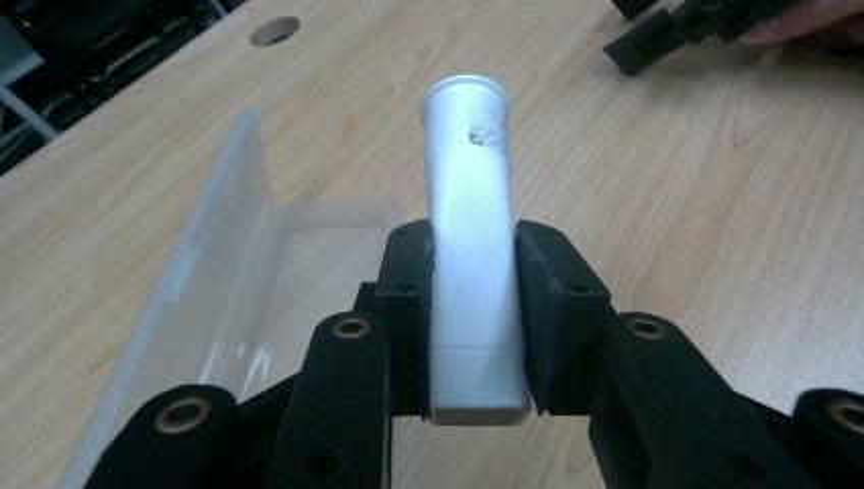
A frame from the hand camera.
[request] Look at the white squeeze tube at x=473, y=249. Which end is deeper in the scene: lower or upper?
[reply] The upper end
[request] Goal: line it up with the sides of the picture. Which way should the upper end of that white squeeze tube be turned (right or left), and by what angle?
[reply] Turn it right by 3°
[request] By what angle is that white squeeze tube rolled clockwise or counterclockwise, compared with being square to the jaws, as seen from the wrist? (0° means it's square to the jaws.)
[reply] Counterclockwise by 1°
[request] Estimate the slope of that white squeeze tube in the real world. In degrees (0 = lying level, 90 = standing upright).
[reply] 10°
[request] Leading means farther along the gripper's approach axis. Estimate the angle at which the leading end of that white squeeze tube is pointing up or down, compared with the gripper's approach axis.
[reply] Up by 47°
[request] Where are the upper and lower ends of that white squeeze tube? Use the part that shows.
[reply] x=465, y=75 and x=481, y=425
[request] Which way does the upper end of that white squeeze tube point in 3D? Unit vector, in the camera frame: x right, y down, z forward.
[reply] (0.00, -0.91, 0.42)
